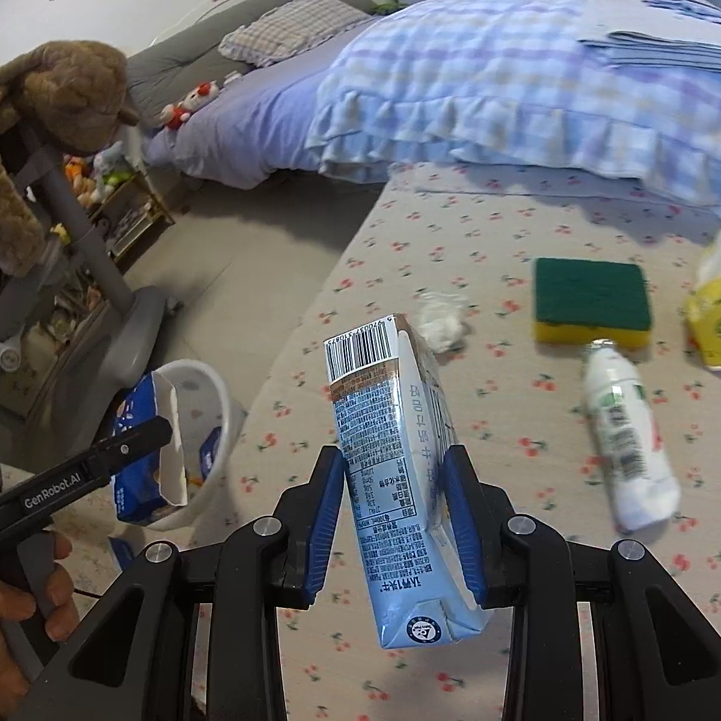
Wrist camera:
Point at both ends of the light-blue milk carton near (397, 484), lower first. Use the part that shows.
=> (422, 648) and (375, 318)
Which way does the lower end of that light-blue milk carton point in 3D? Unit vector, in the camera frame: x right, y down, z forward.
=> [0.09, 0.88, -0.47]
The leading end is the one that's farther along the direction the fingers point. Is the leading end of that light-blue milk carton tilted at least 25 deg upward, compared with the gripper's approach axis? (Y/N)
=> Y
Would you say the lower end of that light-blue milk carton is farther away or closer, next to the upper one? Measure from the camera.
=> closer
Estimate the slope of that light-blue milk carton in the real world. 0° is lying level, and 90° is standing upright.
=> 6 deg
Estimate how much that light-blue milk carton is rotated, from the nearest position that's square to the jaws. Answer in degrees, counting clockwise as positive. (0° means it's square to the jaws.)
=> -10
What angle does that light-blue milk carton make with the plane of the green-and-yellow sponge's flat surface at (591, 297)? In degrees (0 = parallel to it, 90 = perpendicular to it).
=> 4 deg
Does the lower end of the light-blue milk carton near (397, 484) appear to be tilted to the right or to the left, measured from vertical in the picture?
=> to the right
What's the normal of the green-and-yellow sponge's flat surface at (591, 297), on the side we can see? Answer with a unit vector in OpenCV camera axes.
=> [-0.36, -0.47, -0.81]
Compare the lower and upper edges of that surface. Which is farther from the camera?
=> the upper edge
